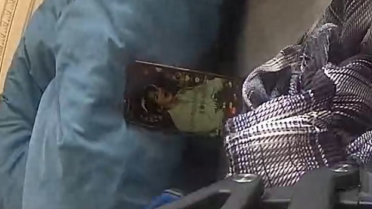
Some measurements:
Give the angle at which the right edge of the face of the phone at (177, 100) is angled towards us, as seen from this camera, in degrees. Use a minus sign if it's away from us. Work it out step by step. Normal (right, down, forward): (-0.32, 0.07, -0.95)
Result: 20
